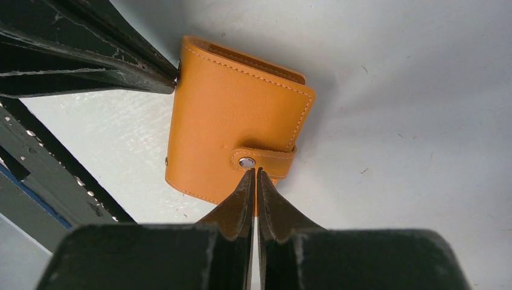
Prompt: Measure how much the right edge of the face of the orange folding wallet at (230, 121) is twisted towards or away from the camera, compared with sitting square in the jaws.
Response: towards by 10 deg

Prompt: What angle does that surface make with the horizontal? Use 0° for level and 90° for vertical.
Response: 2 deg

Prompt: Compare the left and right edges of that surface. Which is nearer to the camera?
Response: right

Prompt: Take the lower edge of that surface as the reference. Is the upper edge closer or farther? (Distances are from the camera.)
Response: closer

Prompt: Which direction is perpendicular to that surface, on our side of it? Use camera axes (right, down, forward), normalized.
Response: x=-0.18, y=0.51, z=-0.84

